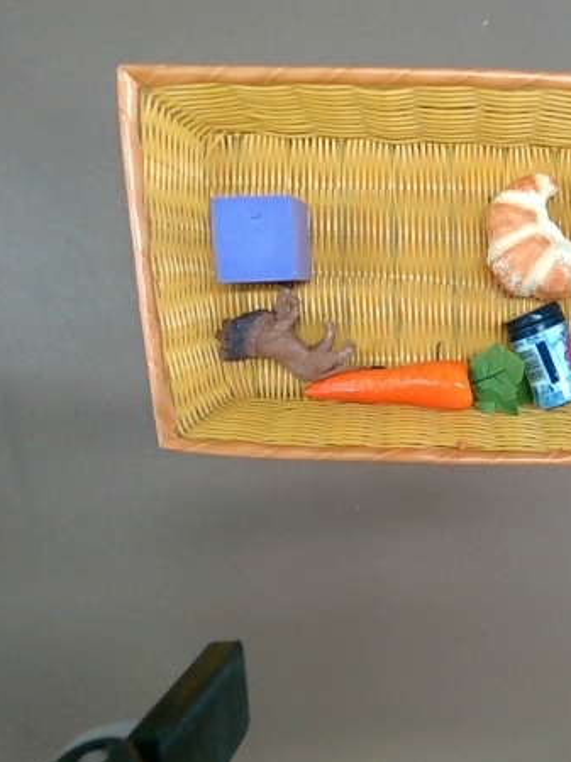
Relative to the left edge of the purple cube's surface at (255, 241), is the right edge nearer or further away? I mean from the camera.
nearer

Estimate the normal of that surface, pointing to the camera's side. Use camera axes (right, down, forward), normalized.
x=-0.23, y=0.10, z=-0.97

